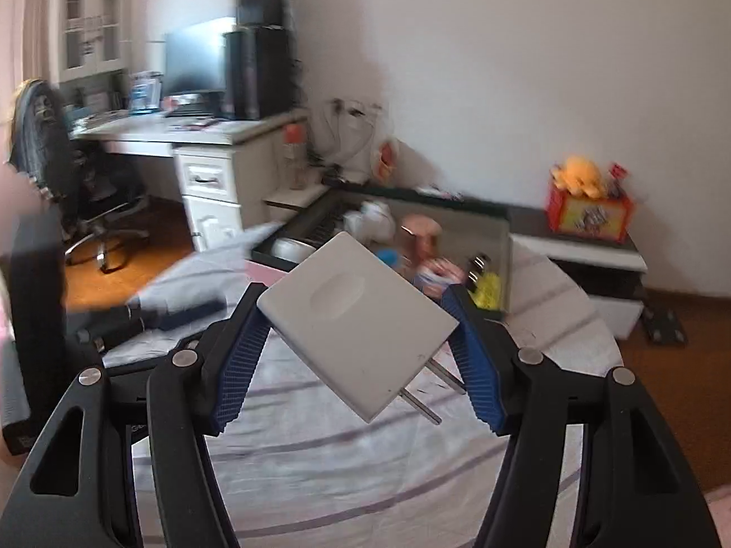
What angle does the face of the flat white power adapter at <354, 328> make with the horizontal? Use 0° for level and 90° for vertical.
27°
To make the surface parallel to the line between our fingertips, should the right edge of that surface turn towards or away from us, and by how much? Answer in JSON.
{"turn": "none", "degrees": 0}
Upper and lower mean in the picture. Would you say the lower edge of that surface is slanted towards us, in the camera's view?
yes
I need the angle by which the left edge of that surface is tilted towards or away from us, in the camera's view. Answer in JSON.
{"direction": "none", "degrees": 0}
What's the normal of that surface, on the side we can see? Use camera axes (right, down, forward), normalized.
(0.02, -0.45, -0.89)
